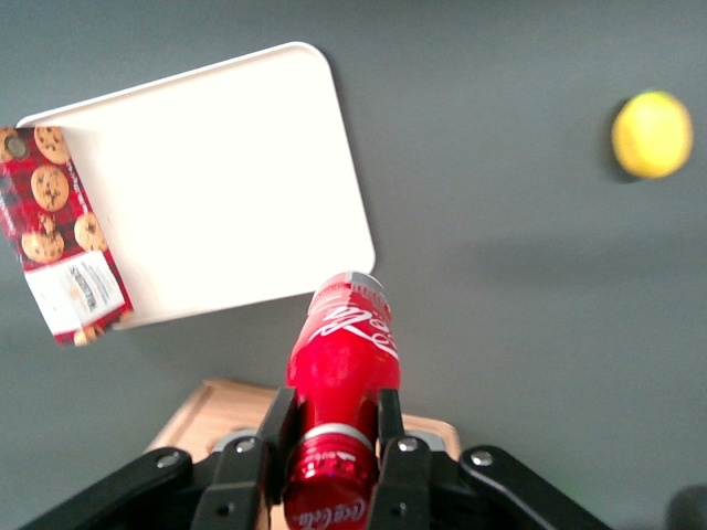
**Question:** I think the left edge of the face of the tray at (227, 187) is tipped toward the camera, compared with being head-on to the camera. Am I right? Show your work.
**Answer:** Normal (right, down, forward): (-0.07, 0.30, -0.95)
Result: no

